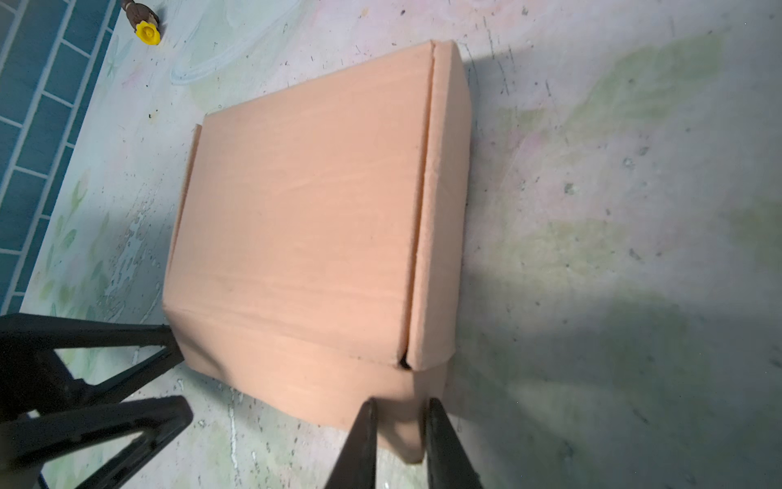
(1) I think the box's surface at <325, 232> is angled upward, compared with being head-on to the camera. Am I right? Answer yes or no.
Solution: yes
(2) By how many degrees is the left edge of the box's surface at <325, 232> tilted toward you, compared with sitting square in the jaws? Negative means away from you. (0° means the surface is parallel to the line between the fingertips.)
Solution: -27
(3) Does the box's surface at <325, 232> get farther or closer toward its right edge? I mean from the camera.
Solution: closer
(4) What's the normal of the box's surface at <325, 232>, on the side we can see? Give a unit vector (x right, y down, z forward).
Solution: (-0.47, -0.23, -0.86)
